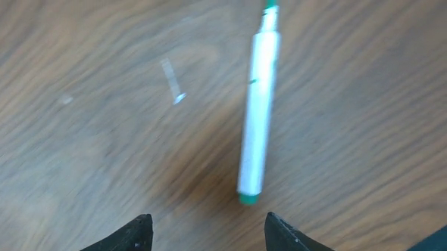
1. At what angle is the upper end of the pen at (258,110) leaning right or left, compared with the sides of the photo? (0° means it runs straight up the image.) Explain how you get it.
Ends: upper (270,0); lower (248,204)
Result: 6° right
